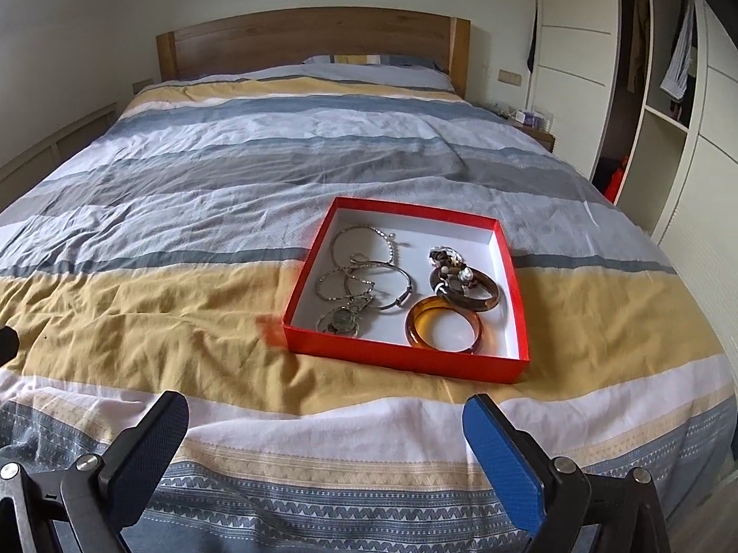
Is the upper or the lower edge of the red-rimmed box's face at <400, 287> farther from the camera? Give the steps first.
Normal (right, down, forward): x=0.05, y=-0.72, z=-0.69
Result: Upper.
